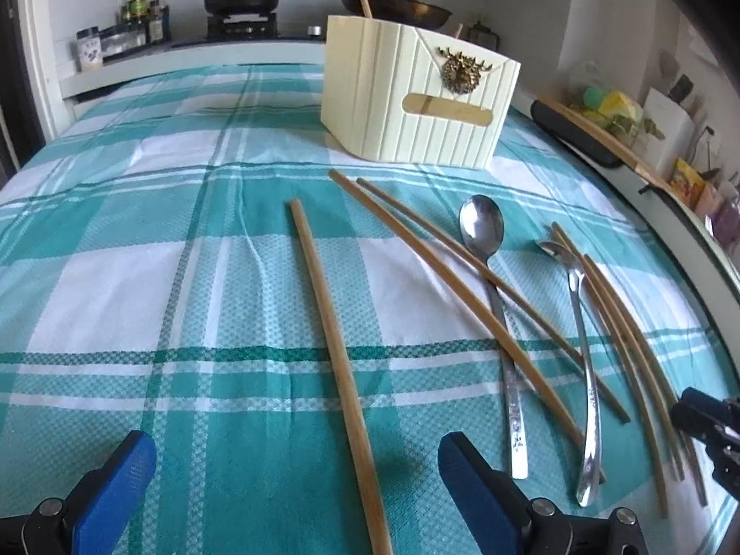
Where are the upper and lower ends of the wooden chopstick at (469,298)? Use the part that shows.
(329,170) and (583,447)
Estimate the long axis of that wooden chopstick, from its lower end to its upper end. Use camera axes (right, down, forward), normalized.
[-0.57, -0.64, 0.51]
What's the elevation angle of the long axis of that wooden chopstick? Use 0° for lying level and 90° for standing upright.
0°
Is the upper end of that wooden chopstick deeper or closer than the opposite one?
deeper
